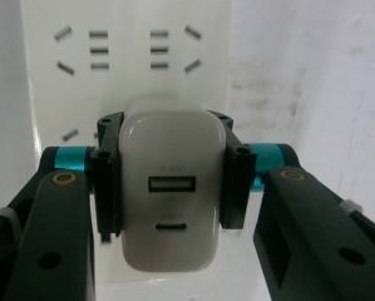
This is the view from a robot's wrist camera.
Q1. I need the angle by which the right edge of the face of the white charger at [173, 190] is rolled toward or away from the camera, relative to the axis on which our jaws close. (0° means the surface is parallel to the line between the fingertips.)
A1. 0 degrees.

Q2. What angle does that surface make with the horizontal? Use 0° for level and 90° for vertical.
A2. 5 degrees.

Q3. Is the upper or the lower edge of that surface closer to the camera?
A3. The upper edge.

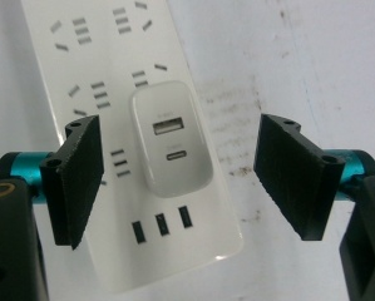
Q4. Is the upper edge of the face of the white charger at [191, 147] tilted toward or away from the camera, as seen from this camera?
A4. Away from the camera.

